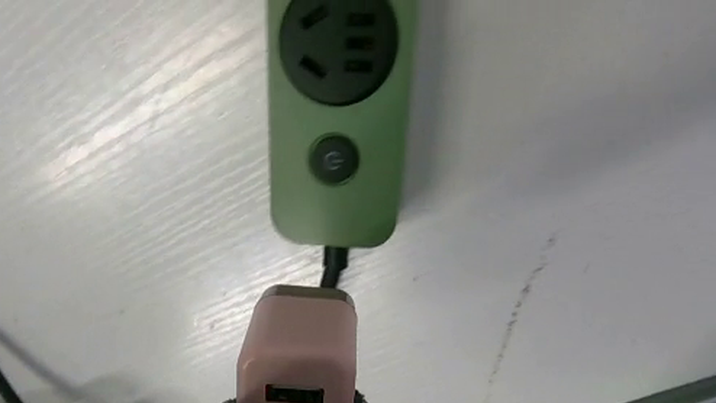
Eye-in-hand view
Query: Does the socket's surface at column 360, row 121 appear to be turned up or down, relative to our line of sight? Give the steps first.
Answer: Normal (right, down, forward): x=-0.11, y=0.29, z=-0.95
Result: down
